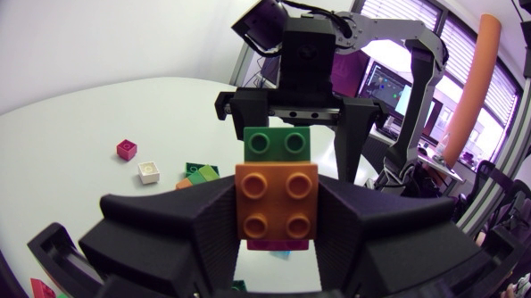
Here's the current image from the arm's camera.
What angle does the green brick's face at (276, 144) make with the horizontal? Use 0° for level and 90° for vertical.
72°

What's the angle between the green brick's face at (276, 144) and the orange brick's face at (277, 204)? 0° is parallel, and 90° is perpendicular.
6°

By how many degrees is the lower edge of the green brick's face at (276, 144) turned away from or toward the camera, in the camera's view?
away by 7°

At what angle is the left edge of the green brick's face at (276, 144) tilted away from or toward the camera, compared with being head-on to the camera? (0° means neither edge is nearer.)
away by 3°

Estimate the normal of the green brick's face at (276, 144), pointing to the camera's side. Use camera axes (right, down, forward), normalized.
x=-0.10, y=0.14, z=-0.98

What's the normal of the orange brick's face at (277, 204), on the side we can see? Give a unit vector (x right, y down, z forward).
x=-0.07, y=0.04, z=-1.00

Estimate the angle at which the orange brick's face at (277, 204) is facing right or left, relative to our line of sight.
left by 1°

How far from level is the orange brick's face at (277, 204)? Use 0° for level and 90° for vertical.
66°

